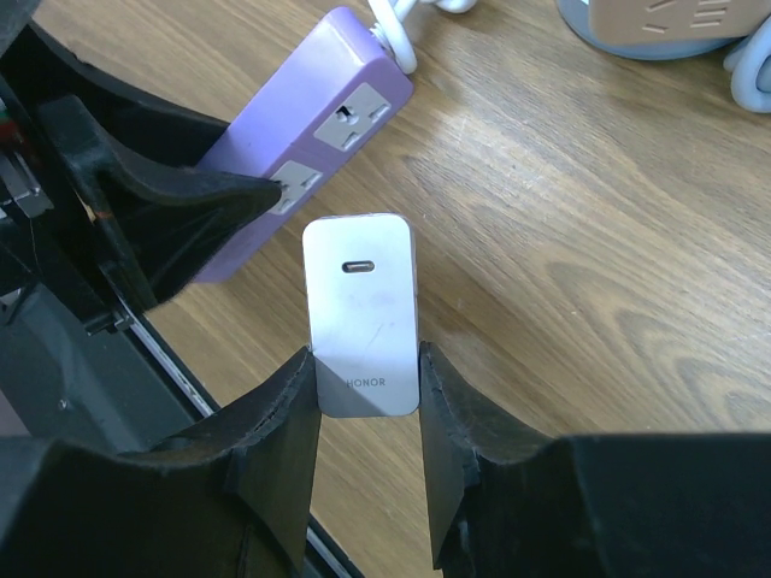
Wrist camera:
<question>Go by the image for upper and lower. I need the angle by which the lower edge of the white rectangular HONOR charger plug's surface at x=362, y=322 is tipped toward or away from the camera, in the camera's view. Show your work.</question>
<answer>Normal (right, down, forward): x=-0.03, y=0.13, z=-0.99
Result: 12 deg away from the camera</answer>
